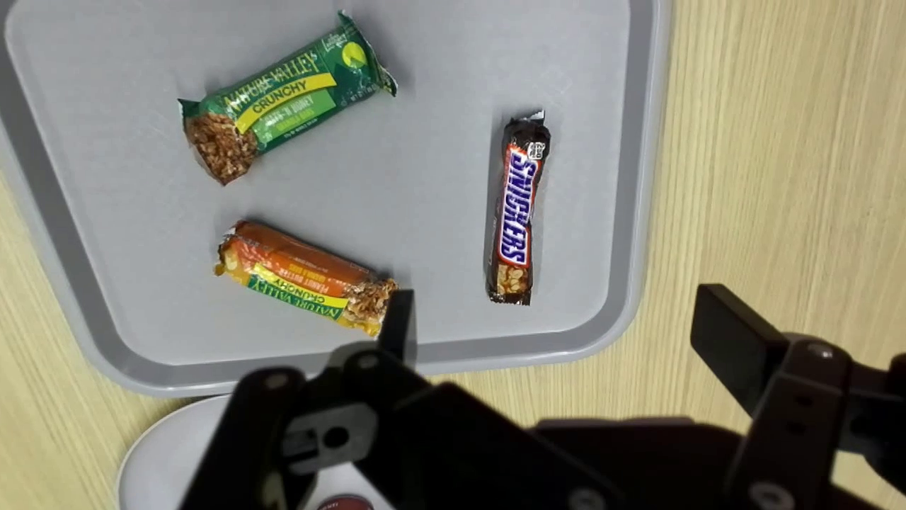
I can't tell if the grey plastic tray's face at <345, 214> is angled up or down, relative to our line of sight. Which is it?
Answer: Down.
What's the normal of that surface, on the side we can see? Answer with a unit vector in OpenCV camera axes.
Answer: (0.08, 0.42, -0.91)
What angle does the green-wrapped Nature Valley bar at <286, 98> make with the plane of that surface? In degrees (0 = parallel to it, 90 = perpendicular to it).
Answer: 2°.
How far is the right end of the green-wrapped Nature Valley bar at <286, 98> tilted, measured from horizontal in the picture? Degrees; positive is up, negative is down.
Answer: 31
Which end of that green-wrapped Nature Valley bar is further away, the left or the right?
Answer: Left.
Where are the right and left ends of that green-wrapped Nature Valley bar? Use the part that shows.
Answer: <375, 45> and <194, 153>
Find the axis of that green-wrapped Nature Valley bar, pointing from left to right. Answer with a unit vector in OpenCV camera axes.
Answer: (0.88, -0.44, -0.17)
